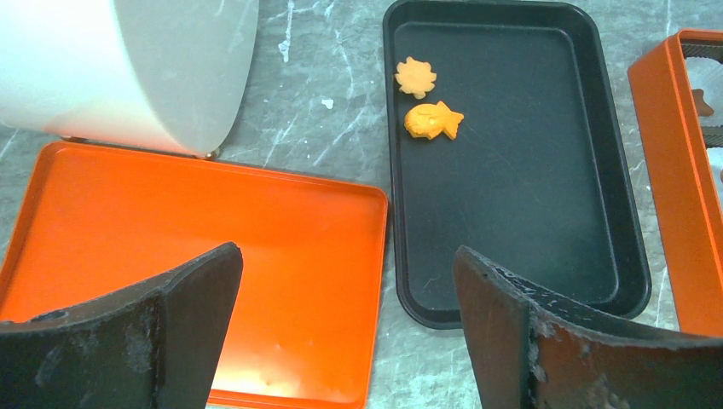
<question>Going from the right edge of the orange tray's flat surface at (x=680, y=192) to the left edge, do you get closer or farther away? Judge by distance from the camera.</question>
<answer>farther away</answer>
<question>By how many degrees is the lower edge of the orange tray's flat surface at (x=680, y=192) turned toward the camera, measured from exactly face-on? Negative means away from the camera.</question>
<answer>1</answer>
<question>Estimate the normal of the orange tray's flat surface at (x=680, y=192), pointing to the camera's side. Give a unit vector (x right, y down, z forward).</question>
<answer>x=-1.00, y=0.00, z=-0.05</answer>
